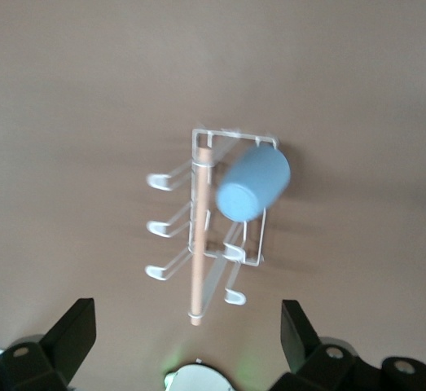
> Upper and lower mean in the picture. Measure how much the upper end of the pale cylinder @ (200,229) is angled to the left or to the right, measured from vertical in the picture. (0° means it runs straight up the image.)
Right by 3°.
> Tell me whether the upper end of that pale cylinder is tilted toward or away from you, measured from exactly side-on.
Toward.
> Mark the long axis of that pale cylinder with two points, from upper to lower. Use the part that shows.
(204,147) and (195,314)
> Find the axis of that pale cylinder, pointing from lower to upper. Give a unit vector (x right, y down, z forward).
x=0.06, y=-0.93, z=-0.37
